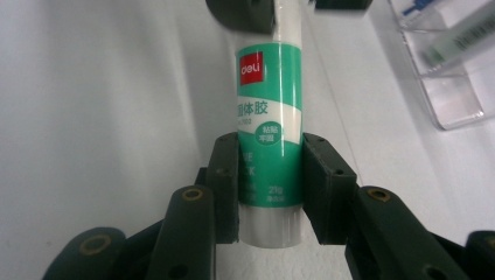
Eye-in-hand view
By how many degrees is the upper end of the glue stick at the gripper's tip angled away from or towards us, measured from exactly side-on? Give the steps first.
Ends: upper <272, 0>; lower <268, 247>
Axis, lower to upper (right, down, forward): x=0.02, y=-1.00, z=0.00
Result: Away from us by 4 deg.
